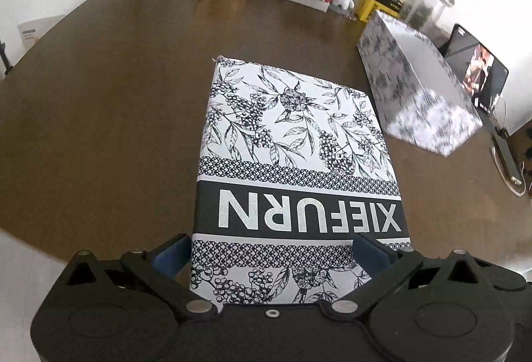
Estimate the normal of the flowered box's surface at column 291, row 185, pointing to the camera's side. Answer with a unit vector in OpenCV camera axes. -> x=0.25, y=-0.43, z=-0.87
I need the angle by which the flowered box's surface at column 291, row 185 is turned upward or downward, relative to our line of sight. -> 26 degrees up.
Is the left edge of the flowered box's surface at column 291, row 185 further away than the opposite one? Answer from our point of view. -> No.
